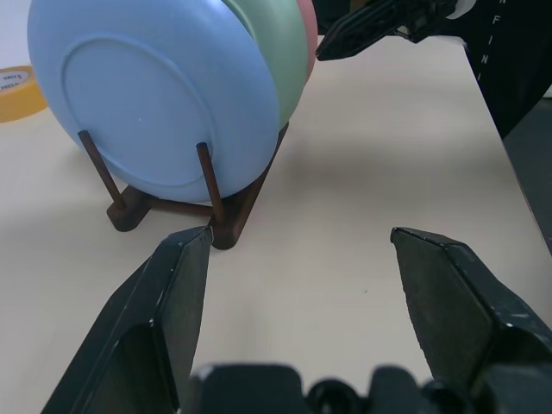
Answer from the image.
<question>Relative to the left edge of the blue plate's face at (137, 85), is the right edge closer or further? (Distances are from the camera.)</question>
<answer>Closer.</answer>
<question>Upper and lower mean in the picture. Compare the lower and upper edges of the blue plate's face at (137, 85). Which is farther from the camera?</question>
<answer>Lower.</answer>
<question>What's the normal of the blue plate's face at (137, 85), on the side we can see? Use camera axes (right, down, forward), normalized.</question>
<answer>[-0.22, 0.70, -0.67]</answer>
